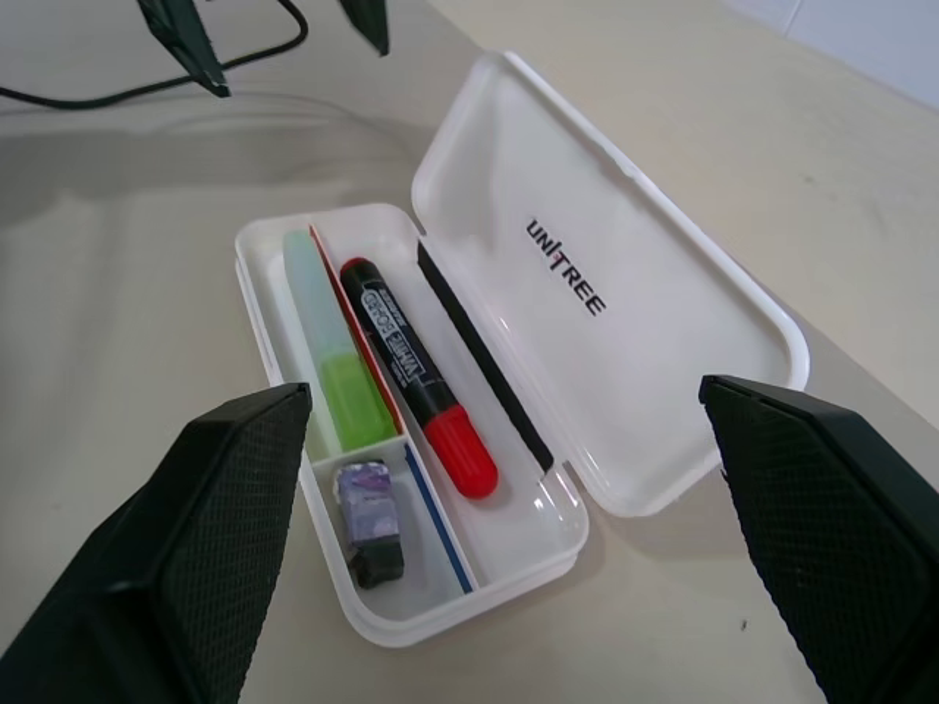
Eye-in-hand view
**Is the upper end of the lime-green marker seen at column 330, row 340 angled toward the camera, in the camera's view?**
No.

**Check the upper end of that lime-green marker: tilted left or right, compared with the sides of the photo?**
Left.

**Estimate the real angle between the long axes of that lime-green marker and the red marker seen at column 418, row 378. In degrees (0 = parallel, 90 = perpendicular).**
7 degrees.

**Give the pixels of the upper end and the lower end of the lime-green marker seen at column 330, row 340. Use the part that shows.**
column 290, row 232 and column 369, row 445

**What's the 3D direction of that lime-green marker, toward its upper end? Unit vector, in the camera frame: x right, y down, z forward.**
(-0.40, -0.71, 0.58)

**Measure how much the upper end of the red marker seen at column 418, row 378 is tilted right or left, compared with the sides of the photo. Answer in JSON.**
{"direction": "left", "degrees": 30}

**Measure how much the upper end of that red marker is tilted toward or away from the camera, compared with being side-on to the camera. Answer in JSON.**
{"direction": "away", "degrees": 32}

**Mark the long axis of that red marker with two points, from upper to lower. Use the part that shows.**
column 349, row 261 and column 486, row 495

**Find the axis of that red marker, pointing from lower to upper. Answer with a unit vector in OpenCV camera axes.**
(-0.48, -0.73, 0.49)

